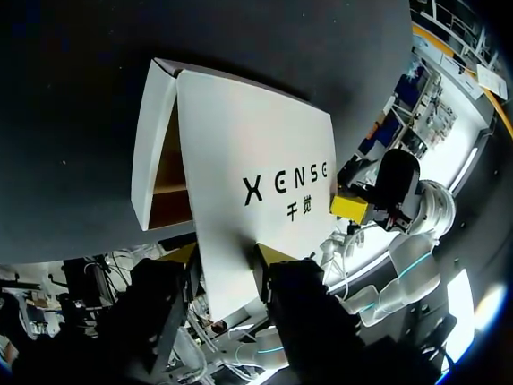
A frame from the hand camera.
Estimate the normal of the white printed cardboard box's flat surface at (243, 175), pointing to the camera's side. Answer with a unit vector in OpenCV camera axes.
(0.76, 0.10, -0.65)
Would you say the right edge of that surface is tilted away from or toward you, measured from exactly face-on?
away
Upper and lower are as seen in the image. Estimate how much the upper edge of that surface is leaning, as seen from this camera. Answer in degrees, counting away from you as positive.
-3
